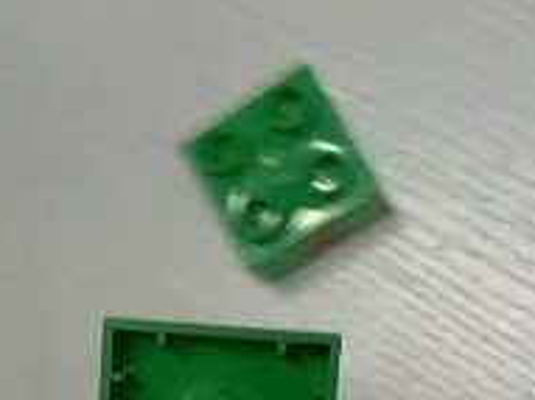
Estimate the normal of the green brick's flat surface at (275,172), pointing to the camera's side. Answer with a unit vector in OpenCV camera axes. (-0.25, -0.15, -0.96)
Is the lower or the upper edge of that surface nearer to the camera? The lower edge
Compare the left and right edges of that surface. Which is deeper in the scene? The left edge
